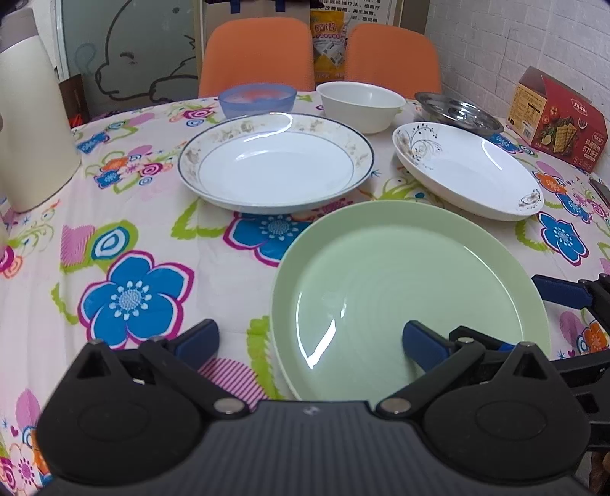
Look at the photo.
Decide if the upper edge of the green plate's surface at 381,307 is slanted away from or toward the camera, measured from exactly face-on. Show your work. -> Normal (right, down, forward): [0.05, -0.66, -0.75]
Result: away
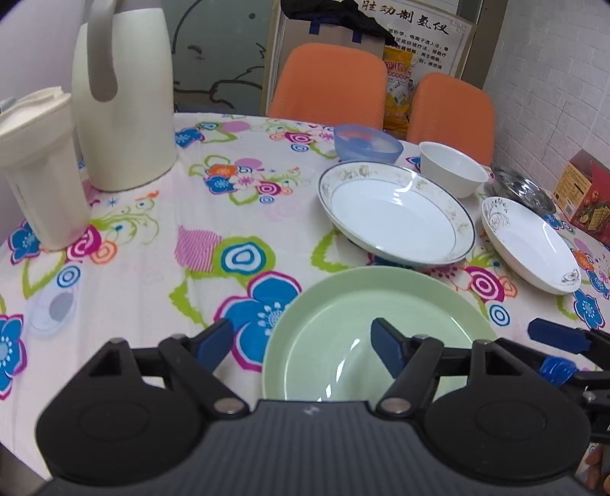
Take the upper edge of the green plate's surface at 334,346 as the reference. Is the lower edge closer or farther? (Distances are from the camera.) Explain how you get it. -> Normal (right, down, forward): [0.19, -0.62, -0.76]
Result: closer
